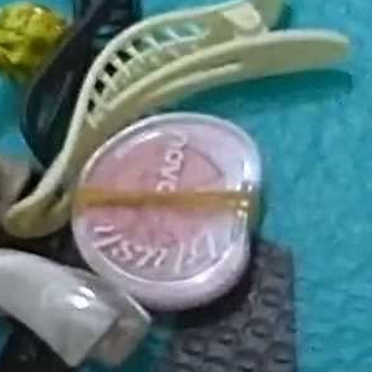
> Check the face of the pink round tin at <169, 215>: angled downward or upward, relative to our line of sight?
Upward
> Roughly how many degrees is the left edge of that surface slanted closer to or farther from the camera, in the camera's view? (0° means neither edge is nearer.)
Farther from the camera by 13 deg
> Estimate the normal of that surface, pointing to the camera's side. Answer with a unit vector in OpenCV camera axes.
[-0.19, -0.42, -0.88]
